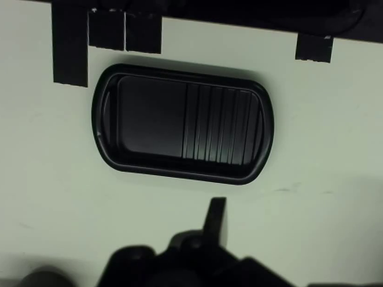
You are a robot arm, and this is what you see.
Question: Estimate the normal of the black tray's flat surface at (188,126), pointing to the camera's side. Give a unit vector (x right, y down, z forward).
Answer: (-0.19, 0.25, -0.95)

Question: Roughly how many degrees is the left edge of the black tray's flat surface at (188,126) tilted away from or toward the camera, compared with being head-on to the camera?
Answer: Away by 12 degrees.

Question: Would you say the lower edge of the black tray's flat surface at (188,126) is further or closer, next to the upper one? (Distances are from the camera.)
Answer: Further.

